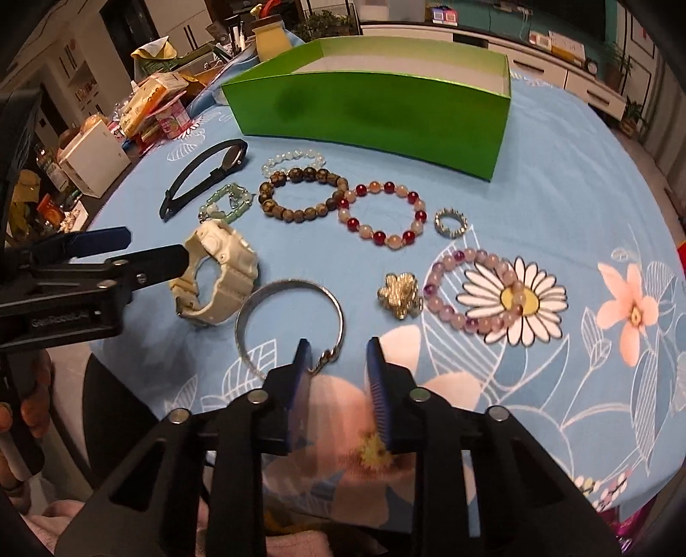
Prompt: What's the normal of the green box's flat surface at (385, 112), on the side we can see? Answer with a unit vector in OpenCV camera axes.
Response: [-0.47, 0.80, -0.36]

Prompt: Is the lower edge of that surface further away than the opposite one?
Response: yes

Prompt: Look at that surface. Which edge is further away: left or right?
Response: left

